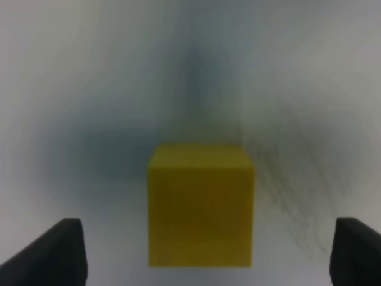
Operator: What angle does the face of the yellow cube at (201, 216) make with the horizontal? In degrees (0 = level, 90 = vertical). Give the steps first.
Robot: Normal (right, down, forward): (-0.02, 0.17, -0.99)
Up: (-0.01, 0.20, -0.98)
Result: 2 deg.
